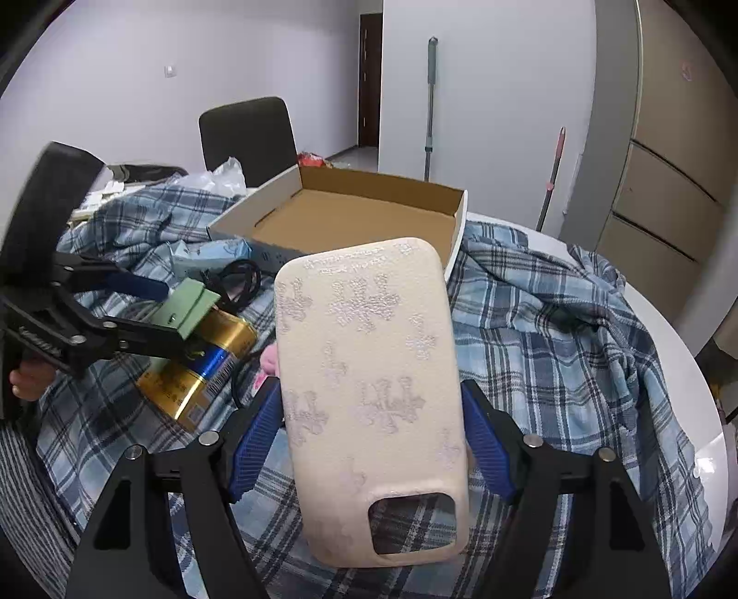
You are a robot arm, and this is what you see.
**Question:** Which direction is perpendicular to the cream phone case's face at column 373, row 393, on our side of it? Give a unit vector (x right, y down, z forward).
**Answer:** [-0.11, -0.27, -0.96]

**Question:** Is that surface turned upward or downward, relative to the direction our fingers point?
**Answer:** upward

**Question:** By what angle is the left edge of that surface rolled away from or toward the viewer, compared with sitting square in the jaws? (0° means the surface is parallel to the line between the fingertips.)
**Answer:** away from the viewer by 7 degrees

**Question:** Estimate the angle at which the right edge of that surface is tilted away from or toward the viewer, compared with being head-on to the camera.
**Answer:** toward the viewer by 6 degrees

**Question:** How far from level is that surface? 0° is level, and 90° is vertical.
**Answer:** 32 degrees

